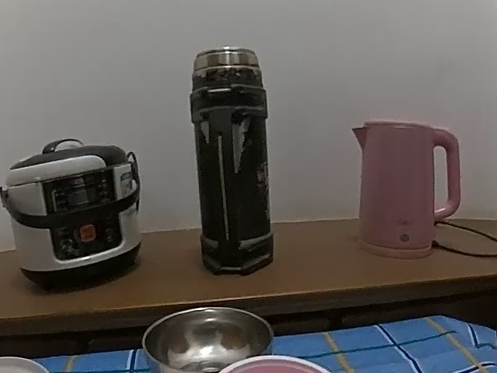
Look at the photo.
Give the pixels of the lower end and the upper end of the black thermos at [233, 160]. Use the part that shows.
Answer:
[241, 274] and [224, 47]
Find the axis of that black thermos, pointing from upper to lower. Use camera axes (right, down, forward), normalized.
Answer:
[0.06, 0.99, 0.11]
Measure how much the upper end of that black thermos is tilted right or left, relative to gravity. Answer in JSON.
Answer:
{"direction": "left", "degrees": 1}
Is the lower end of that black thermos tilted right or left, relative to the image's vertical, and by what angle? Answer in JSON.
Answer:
{"direction": "right", "degrees": 4}
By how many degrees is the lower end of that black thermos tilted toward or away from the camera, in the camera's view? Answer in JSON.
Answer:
{"direction": "away", "degrees": 2}
